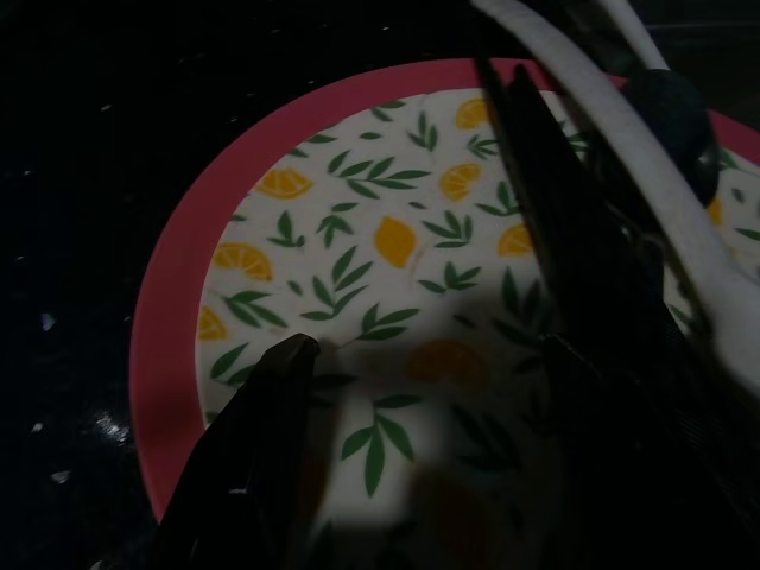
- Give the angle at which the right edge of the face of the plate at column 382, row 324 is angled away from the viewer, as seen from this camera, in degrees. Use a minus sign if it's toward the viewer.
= 5
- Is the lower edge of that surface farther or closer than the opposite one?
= closer
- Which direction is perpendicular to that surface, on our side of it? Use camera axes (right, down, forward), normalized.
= [0.08, -0.54, -0.84]
